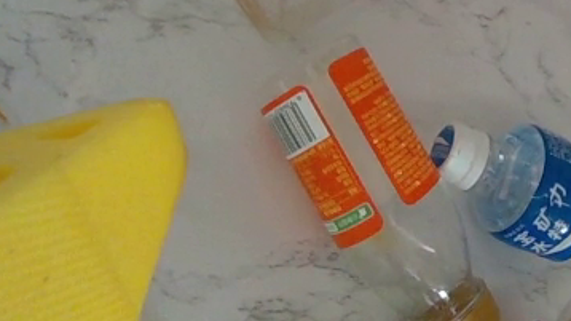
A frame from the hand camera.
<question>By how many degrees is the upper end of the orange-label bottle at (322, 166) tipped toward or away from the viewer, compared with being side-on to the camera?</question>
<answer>6 degrees toward the viewer</answer>
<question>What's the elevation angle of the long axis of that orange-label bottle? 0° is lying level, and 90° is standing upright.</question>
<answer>7 degrees</answer>
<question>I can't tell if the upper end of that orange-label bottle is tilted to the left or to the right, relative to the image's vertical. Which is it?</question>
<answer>to the left</answer>
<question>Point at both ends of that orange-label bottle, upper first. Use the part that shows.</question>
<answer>(283, 94) and (363, 242)</answer>
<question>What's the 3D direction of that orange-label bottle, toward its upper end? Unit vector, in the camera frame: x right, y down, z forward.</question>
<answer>x=-0.49, y=-0.87, z=-0.06</answer>
